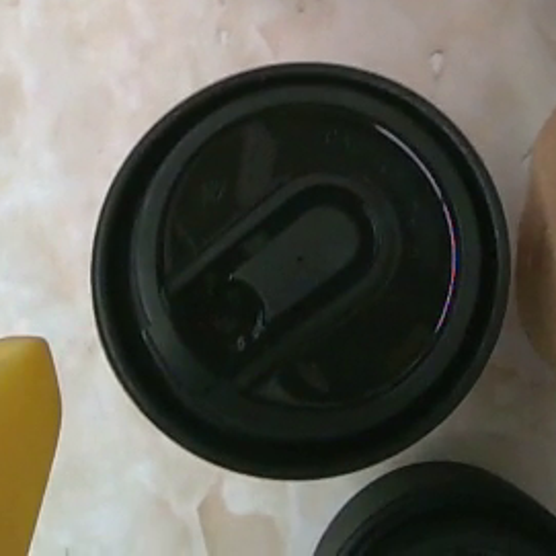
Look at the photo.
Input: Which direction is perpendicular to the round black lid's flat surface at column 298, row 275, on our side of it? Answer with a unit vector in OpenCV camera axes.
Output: x=0.04, y=-0.02, z=-1.00
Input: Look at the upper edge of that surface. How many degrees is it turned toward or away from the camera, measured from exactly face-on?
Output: away by 1°
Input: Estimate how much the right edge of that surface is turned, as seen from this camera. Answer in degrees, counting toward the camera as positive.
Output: -4
